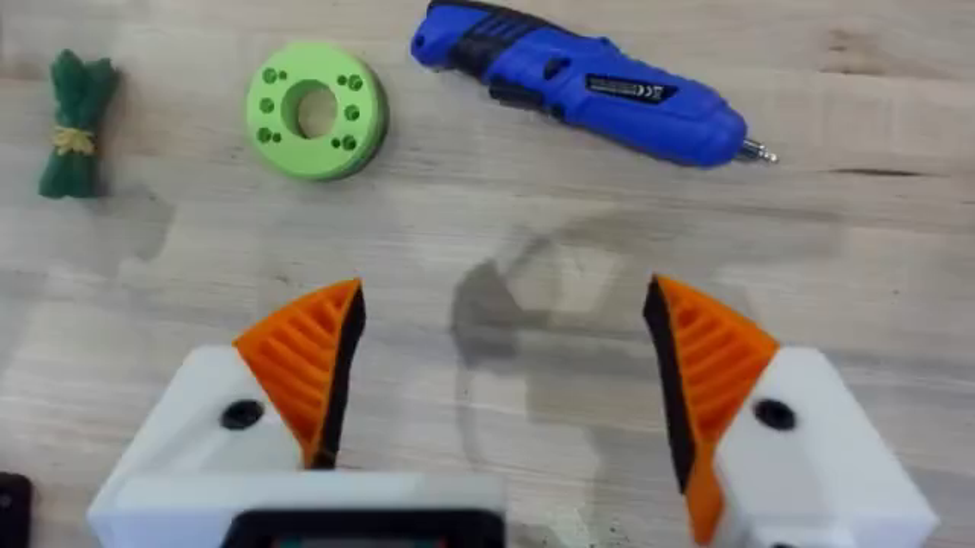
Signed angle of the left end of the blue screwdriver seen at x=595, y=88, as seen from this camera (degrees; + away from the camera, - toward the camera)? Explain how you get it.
Ends: left x=417, y=22; right x=778, y=157
Axis, right to left (right, down, forward): x=-0.90, y=-0.40, z=0.15
Result: 7
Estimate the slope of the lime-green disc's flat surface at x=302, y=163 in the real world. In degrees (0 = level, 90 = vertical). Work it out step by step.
Normal (right, down, forward): x=-0.13, y=0.05, z=-0.99
Up: x=-0.13, y=0.04, z=-0.99
Result: 1°
